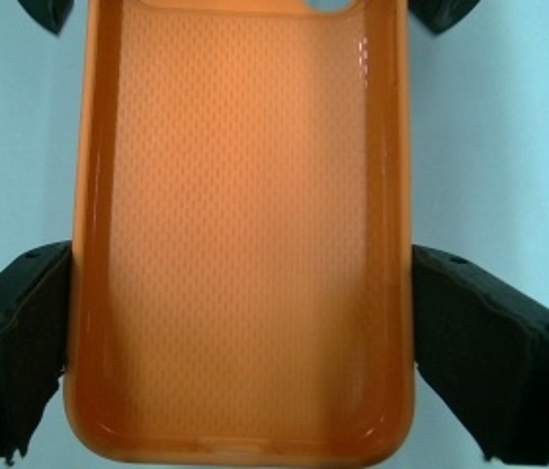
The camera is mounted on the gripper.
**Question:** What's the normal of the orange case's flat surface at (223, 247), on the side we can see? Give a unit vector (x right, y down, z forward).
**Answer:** x=0.19, y=-0.14, z=-0.97

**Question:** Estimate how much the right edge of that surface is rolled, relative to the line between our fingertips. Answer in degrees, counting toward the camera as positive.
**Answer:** 0

